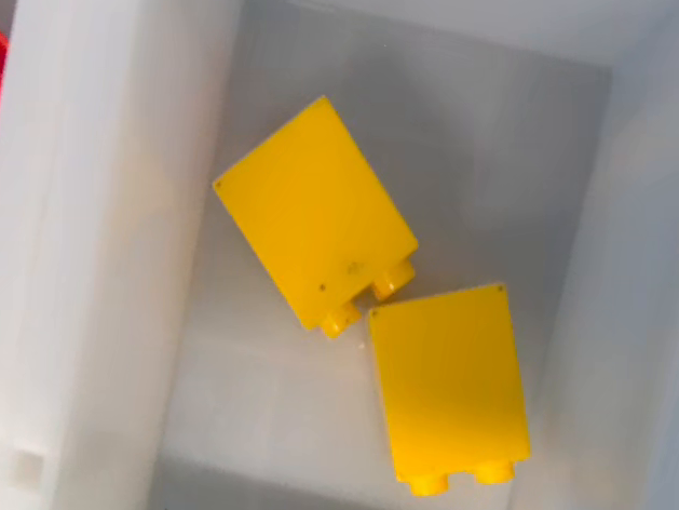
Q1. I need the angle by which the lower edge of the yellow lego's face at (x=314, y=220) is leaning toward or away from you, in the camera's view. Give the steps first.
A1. Normal (right, down, forward): x=0.01, y=-0.10, z=-1.00
Result: 8° toward.

